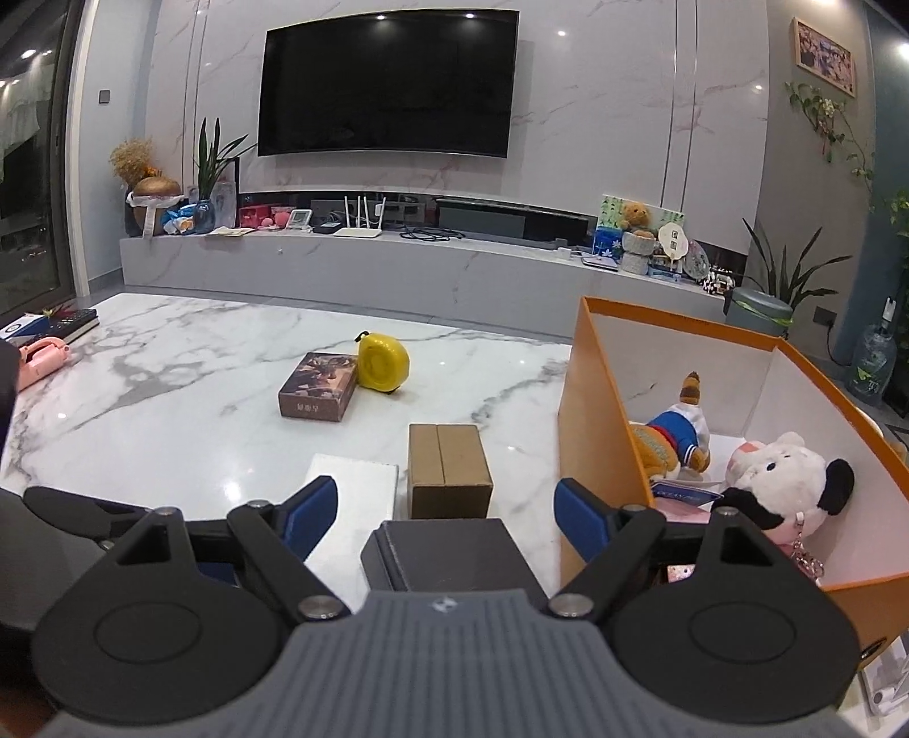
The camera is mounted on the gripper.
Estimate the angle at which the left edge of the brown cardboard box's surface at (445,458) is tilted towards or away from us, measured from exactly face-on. 6° towards us
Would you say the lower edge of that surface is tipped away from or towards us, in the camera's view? Towards us
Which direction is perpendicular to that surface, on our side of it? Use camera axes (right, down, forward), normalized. (0.08, -0.89, -0.45)
